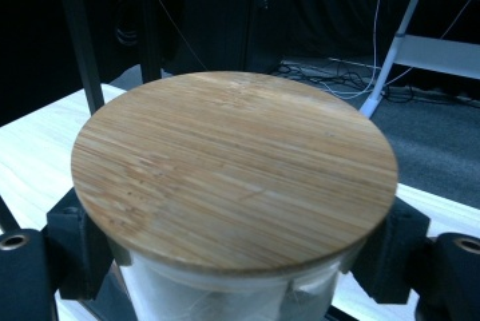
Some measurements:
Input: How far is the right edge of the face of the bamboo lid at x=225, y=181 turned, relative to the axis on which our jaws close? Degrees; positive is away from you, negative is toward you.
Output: -1
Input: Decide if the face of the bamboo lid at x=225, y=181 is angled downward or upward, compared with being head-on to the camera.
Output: upward
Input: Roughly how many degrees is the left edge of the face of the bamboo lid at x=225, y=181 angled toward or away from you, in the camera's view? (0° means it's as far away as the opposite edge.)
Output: toward me by 4°
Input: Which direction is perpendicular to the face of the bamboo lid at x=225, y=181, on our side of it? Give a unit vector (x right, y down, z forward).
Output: x=0.08, y=-0.74, z=-0.66
